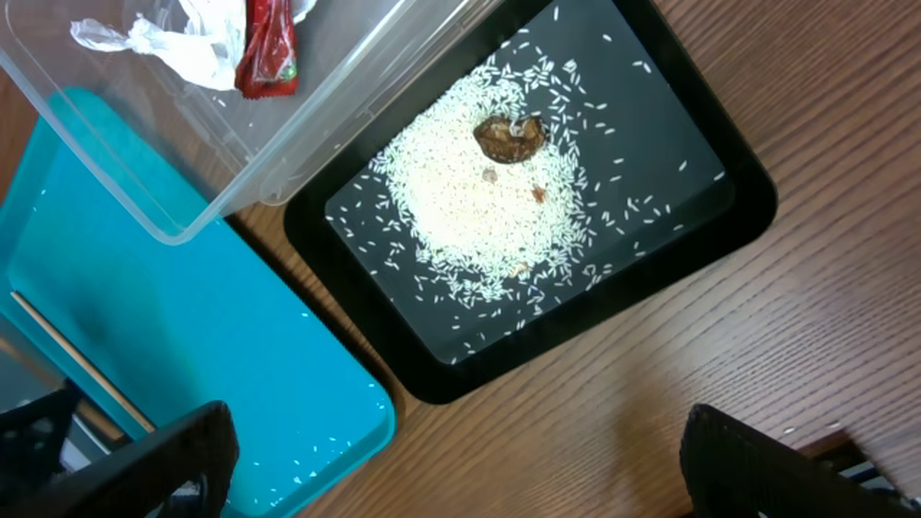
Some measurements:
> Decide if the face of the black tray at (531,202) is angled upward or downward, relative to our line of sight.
downward
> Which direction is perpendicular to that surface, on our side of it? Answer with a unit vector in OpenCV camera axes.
[-0.26, 0.33, -0.91]
